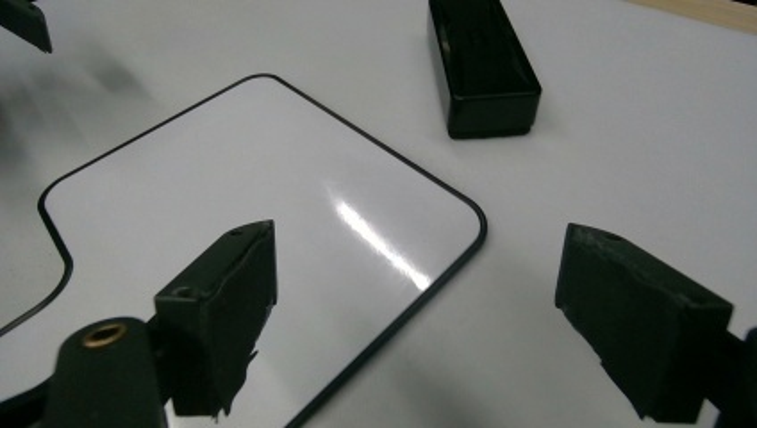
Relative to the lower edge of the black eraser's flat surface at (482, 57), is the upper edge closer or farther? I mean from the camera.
Farther
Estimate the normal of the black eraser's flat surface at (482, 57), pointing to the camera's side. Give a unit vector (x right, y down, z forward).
x=-0.08, y=-0.59, z=-0.80
